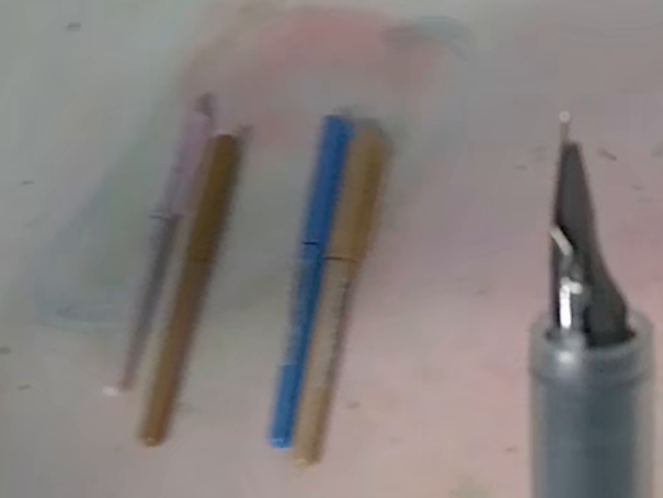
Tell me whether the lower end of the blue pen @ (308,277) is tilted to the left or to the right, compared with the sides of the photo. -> to the left
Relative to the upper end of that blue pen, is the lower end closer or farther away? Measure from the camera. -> closer
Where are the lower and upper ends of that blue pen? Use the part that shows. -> (279,447) and (336,114)
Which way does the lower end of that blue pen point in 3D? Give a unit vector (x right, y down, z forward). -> (-0.16, 0.96, -0.25)
